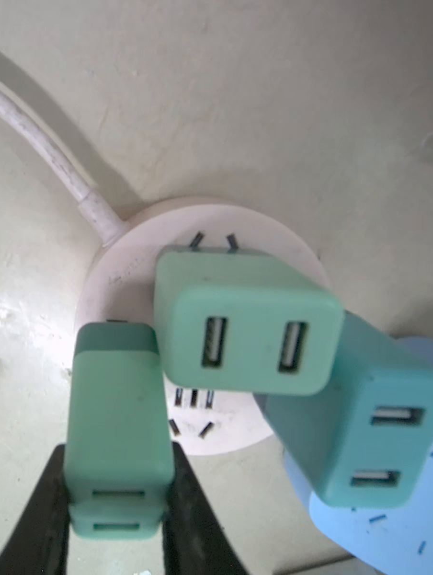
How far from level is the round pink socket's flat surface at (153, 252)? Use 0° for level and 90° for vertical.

1 deg

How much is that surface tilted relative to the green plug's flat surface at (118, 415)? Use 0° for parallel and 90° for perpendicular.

67 deg

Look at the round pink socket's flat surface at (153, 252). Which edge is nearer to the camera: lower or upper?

the upper edge

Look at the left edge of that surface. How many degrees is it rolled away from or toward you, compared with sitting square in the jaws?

away from me by 3 deg

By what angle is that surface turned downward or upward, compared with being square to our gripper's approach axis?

upward by 10 deg

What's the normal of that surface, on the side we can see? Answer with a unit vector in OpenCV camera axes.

x=0.24, y=0.29, z=-0.92

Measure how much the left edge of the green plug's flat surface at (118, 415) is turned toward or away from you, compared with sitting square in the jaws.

away from me by 1 deg

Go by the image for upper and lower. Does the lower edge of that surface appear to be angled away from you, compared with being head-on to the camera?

no

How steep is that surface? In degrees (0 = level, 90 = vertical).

68 deg

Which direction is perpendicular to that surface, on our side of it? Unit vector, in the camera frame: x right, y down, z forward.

x=0.18, y=-0.76, z=-0.62

